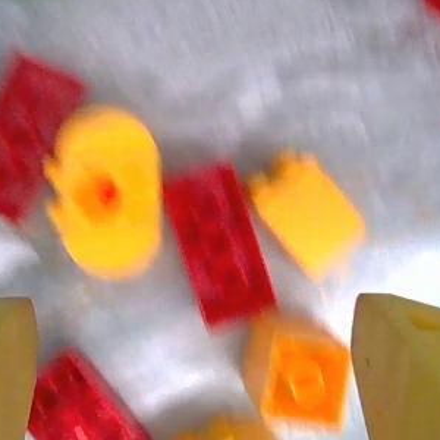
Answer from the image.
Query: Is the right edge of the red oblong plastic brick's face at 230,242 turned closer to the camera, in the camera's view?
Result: no
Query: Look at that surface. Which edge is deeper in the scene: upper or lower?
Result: the lower edge
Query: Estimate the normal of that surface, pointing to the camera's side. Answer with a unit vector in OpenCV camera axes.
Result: x=0.14, y=0.13, z=-0.98
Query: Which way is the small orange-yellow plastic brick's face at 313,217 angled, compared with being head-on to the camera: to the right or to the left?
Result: to the right
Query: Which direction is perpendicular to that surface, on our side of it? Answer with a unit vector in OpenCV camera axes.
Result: x=0.16, y=0.12, z=-0.98
